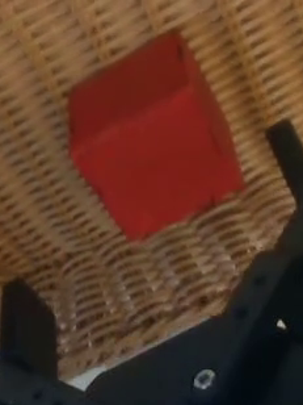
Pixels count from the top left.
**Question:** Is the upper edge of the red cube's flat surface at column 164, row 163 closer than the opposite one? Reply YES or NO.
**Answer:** YES

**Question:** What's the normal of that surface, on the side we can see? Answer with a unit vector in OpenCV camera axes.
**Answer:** x=0.06, y=0.56, z=-0.82

